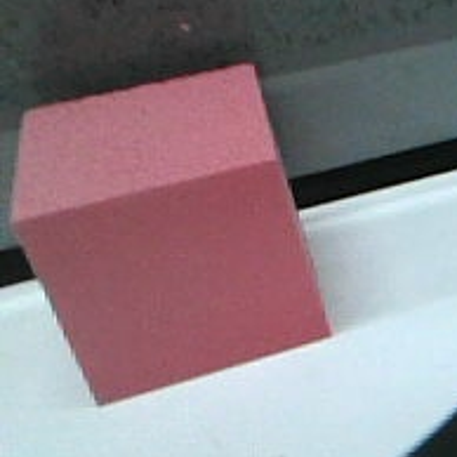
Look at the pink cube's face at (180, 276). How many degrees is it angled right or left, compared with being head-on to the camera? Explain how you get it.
Normal (right, down, forward): x=0.06, y=0.52, z=-0.85
Result: Right by 3 deg.
